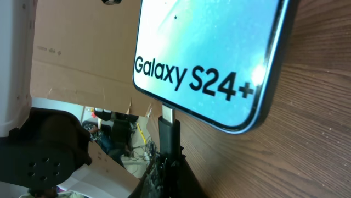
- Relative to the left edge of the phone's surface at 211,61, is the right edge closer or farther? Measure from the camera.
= closer
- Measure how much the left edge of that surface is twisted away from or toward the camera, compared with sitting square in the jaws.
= away by 47 degrees
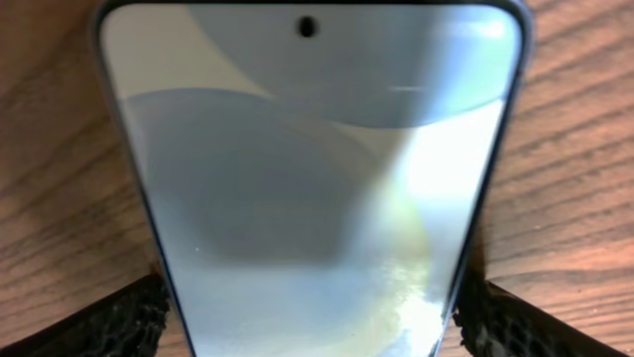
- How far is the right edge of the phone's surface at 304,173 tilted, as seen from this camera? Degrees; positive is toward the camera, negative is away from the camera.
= 3
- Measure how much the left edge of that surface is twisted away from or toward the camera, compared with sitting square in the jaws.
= 0 degrees
